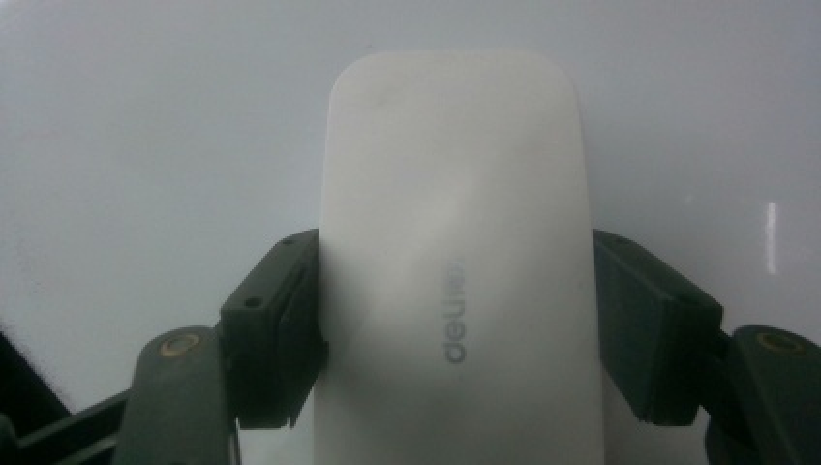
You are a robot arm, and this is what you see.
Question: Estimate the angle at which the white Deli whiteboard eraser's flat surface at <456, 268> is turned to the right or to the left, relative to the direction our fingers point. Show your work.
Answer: Normal (right, down, forward): [-0.06, -0.21, -0.98]
Fingers: [0.00, -0.30, 0.95]
Result: left by 4°

